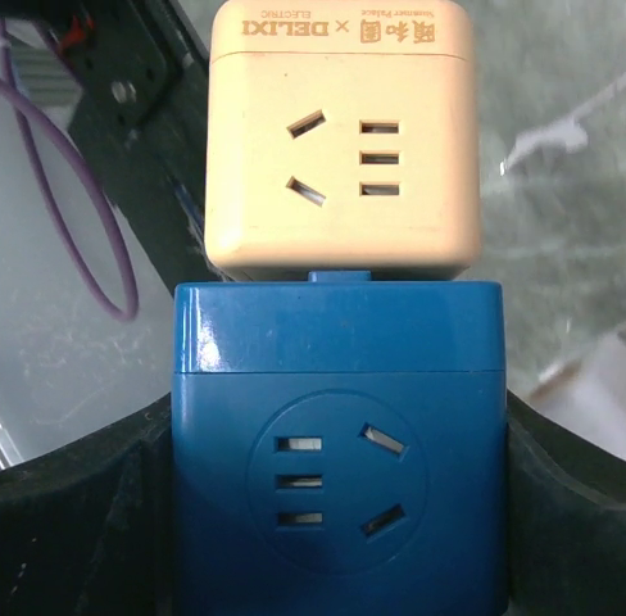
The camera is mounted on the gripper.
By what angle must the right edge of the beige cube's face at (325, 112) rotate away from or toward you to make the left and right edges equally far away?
turn it 4 degrees away from me

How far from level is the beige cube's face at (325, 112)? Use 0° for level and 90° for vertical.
39 degrees

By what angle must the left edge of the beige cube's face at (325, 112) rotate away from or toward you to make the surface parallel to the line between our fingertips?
turn it 1 degree away from me

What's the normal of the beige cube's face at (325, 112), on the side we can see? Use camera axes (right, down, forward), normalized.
(-0.09, -0.03, -1.00)

